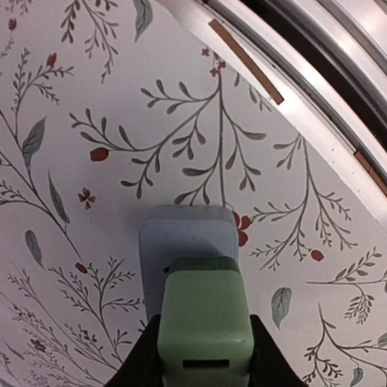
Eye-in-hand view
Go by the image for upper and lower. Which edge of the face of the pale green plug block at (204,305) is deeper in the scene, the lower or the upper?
the upper edge
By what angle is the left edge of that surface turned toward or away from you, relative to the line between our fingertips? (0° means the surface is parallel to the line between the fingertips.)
2 degrees away from me
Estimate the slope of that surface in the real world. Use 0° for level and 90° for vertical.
85 degrees
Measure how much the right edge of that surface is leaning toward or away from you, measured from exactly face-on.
4 degrees toward me
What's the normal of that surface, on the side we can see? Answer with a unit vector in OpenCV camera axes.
(-0.05, -0.95, -0.32)
